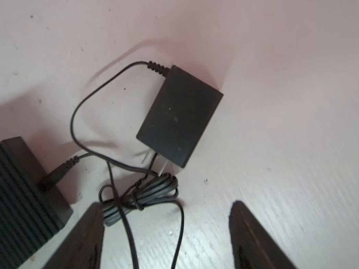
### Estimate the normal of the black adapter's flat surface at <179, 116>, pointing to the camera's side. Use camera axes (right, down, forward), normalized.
x=-0.12, y=0.21, z=-0.97

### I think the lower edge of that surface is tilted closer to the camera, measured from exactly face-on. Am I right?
no

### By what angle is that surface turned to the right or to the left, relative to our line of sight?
left by 7 degrees

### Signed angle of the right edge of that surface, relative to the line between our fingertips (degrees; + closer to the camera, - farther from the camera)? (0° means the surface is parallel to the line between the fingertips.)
11

